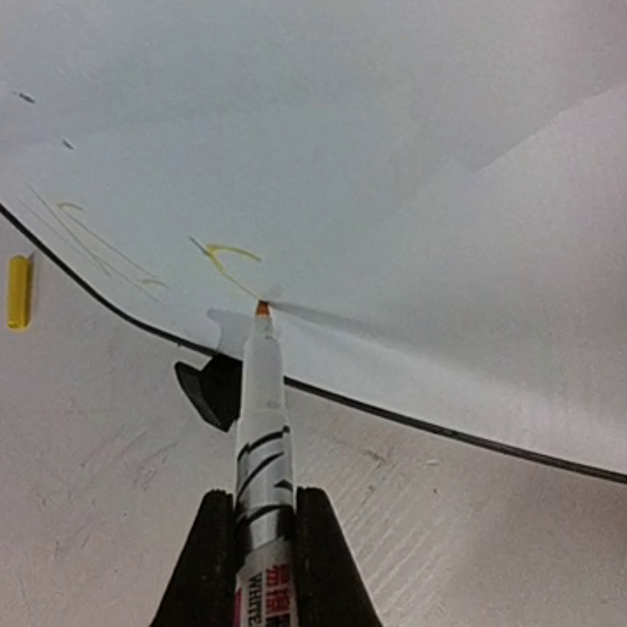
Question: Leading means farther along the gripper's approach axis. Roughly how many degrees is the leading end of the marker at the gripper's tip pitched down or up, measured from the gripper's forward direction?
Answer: 2° down

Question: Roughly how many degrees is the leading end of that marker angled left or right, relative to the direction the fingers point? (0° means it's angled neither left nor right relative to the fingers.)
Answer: 0°

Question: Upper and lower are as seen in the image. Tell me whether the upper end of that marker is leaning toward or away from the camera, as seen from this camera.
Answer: away

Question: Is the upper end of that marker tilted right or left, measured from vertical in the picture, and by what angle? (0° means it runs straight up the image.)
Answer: 0°

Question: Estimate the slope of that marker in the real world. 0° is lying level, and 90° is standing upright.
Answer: 30°

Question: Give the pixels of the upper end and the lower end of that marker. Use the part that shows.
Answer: (x=263, y=302) and (x=264, y=626)

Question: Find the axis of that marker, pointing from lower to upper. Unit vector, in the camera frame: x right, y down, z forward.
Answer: [-0.07, -0.57, 0.82]

